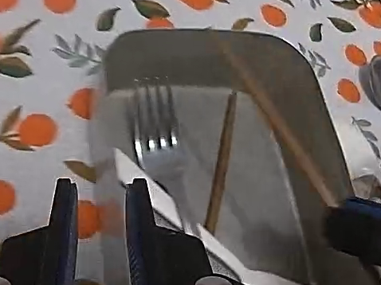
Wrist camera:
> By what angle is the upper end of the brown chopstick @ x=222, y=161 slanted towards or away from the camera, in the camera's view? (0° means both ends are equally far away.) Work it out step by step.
Ends: upper x=233, y=90; lower x=209, y=232
Axis, lower to upper (right, down, forward): x=0.17, y=-0.85, z=0.50
Result: 29 deg away
